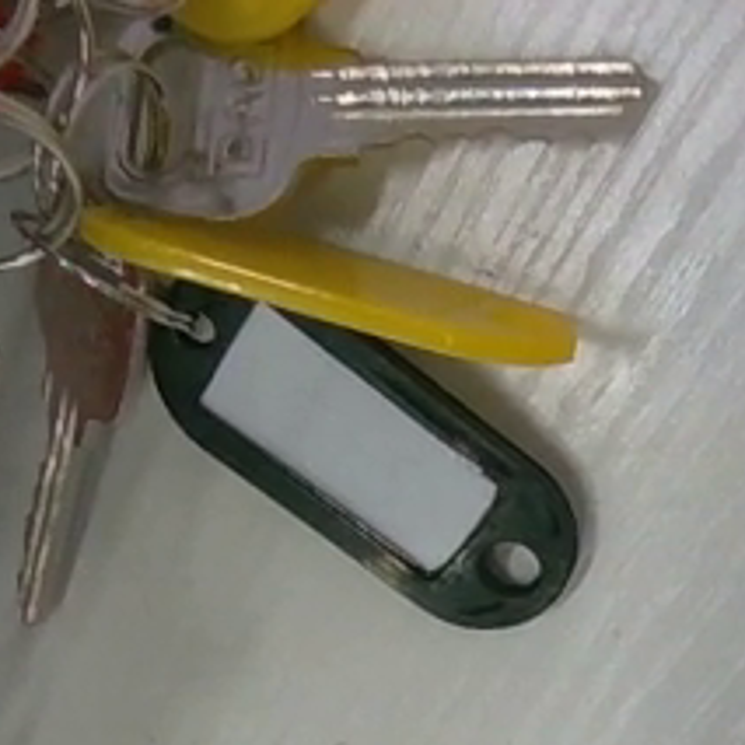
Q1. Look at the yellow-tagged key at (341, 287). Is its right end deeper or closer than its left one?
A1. closer

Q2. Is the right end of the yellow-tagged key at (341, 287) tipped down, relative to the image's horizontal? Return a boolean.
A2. true

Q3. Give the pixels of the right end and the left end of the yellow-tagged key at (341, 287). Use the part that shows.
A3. (574, 350) and (82, 218)

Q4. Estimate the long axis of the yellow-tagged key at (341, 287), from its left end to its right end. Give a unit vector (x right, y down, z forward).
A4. [0.97, 0.21, -0.14]

